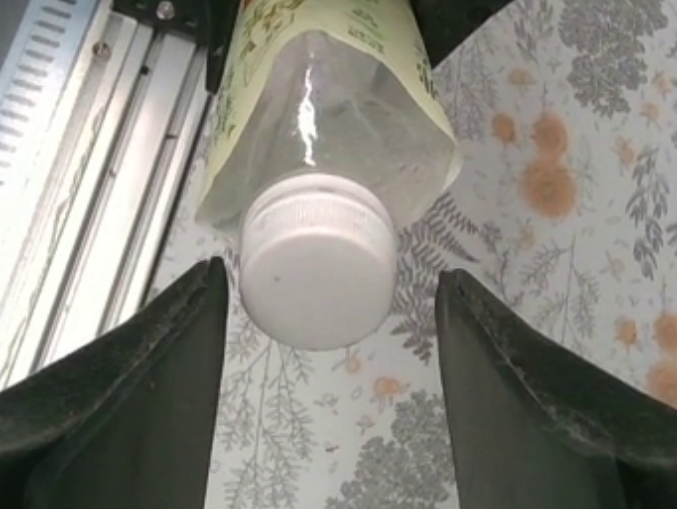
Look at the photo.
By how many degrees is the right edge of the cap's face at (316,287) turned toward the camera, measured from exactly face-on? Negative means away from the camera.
-4

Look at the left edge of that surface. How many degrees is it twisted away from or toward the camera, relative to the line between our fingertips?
toward by 5 deg

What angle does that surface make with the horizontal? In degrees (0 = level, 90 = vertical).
46 deg

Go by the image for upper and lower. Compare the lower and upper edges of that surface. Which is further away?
lower

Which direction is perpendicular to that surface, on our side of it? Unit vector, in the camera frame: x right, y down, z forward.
(0.08, 0.58, -0.81)

